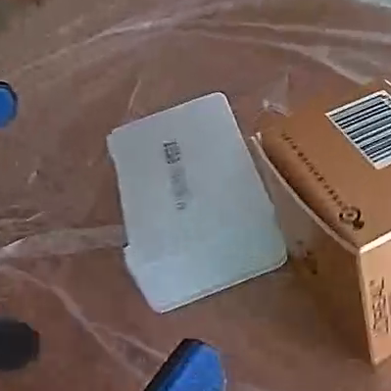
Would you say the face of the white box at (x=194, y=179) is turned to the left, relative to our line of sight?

yep

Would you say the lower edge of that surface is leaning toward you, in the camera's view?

yep

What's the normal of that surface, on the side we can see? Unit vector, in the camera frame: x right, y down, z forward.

(-0.31, -0.67, -0.67)

